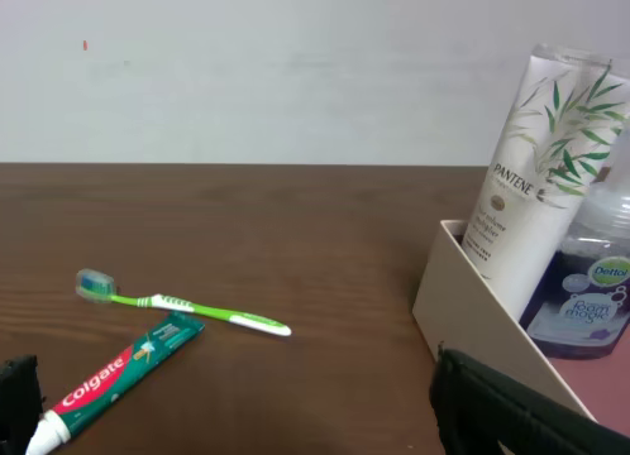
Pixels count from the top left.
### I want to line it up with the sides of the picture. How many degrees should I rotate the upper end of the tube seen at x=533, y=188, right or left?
turn it left by 23°

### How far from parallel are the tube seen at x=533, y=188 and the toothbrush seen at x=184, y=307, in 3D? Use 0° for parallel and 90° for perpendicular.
89°

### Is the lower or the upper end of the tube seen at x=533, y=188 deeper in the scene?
lower

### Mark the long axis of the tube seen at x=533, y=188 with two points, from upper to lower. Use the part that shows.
x=593, y=47 and x=483, y=308

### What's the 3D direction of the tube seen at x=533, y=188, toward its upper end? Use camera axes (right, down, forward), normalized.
(0.15, -0.90, -0.42)

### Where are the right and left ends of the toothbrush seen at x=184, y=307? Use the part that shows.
x=291, y=327 and x=74, y=286

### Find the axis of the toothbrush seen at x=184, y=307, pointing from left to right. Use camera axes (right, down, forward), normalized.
(0.99, 0.14, 0.01)

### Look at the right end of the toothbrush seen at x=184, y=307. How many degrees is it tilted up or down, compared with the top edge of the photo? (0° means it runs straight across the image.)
down by 11°

